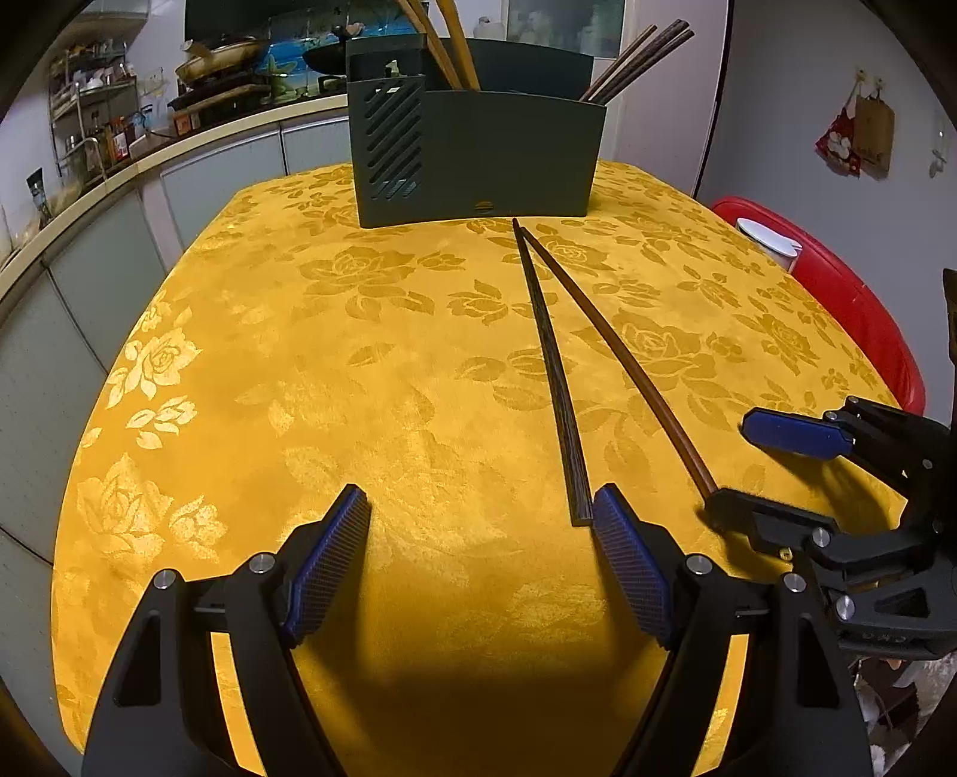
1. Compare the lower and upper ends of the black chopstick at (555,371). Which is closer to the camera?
Lower
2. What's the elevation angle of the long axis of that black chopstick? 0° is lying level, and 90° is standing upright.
0°
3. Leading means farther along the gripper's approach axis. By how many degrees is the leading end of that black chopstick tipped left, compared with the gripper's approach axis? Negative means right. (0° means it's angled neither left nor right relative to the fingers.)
1
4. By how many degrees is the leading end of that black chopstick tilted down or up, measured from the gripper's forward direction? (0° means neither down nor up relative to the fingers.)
34° up
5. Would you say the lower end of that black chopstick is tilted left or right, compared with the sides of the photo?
Right
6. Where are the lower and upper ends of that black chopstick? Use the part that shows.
(584,525) and (515,218)
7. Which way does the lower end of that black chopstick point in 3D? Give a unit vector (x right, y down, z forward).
(0.02, 0.75, -0.67)
